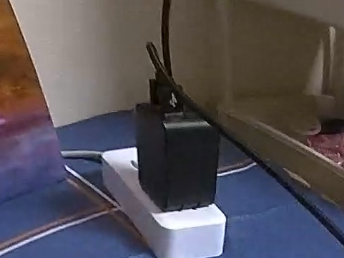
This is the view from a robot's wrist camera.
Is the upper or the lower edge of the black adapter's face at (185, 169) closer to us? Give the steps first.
Normal (right, down, forward): x=0.39, y=0.40, z=-0.83
Result: Upper.
